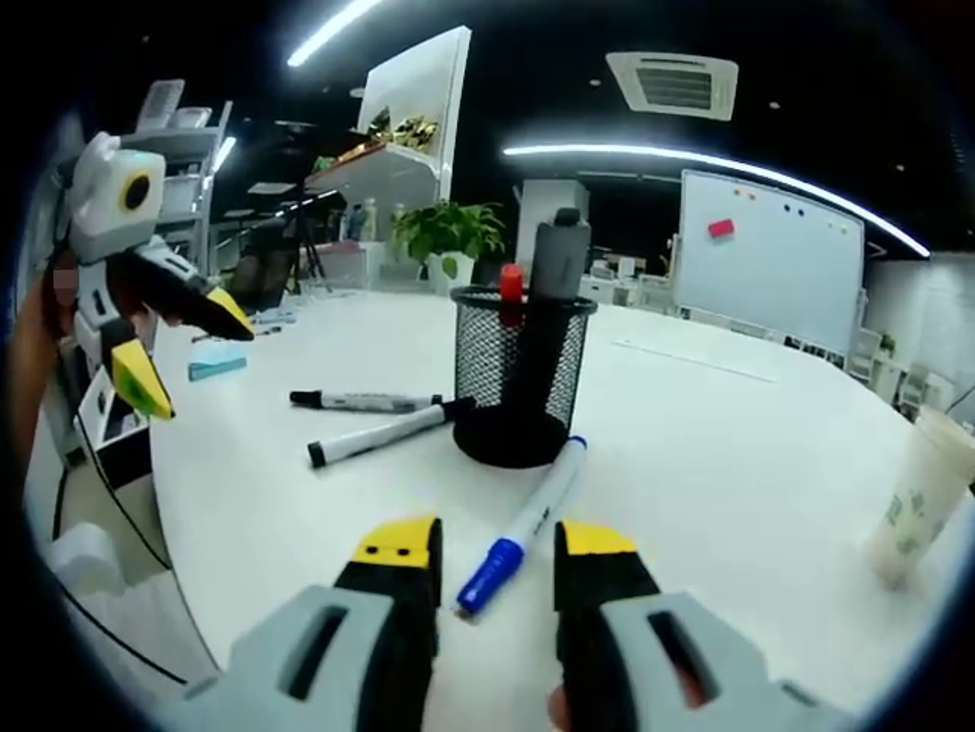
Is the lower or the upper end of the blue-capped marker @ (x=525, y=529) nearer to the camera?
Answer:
Lower
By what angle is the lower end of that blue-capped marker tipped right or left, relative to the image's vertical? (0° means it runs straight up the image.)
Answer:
35° left
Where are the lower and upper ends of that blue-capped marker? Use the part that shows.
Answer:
(x=460, y=613) and (x=583, y=439)
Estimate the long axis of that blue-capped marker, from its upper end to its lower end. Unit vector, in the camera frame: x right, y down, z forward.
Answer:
[-0.52, 0.25, -0.82]
